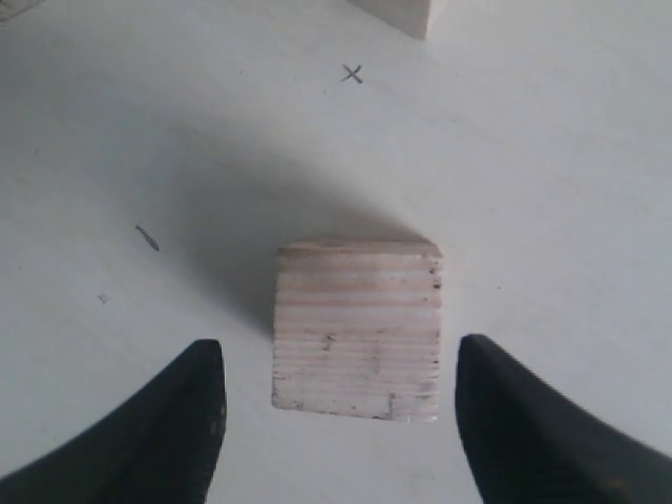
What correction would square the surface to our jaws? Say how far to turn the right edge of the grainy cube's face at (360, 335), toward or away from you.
turn it 10° away from me
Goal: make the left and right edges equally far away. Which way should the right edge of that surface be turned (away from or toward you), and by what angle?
turn it 6° away from me
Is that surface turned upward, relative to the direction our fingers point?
yes
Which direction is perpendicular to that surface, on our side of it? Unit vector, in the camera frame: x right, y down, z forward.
(-0.15, 0.06, -0.99)
